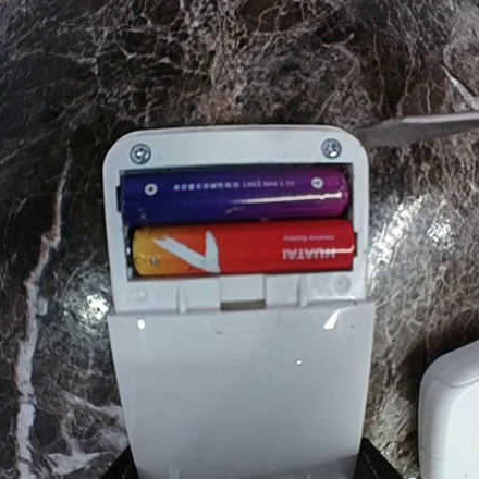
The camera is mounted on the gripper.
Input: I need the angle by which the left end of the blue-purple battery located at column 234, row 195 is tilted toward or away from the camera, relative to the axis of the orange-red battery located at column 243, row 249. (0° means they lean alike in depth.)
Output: Toward by 1 degree.
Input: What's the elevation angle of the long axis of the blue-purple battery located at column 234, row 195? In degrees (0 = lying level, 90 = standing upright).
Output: 1 degree.
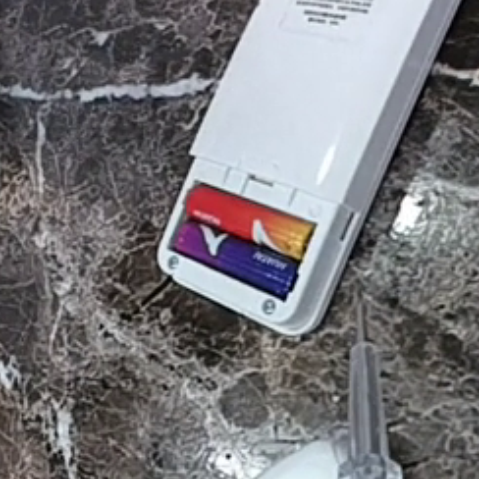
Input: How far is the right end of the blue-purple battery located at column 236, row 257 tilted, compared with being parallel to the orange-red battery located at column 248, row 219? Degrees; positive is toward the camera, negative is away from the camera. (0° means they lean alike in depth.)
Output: 0
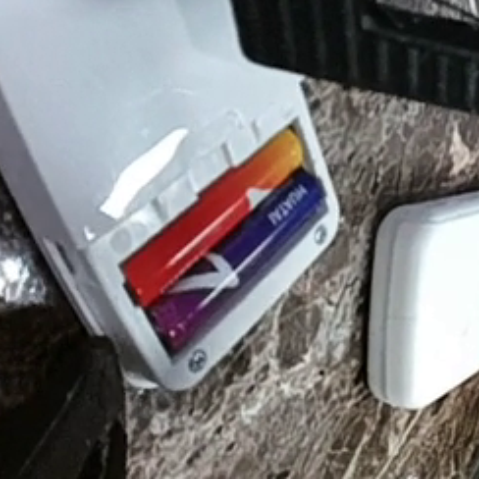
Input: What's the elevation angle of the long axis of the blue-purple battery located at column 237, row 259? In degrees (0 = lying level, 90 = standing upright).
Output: 0 degrees.
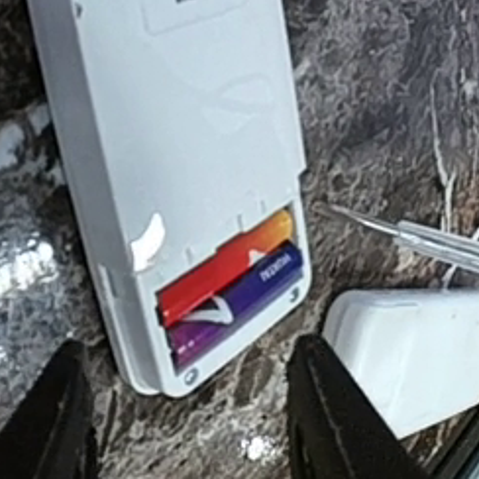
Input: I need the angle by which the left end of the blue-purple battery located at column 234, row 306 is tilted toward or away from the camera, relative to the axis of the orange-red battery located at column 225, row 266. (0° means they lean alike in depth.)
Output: Away by 1 degree.
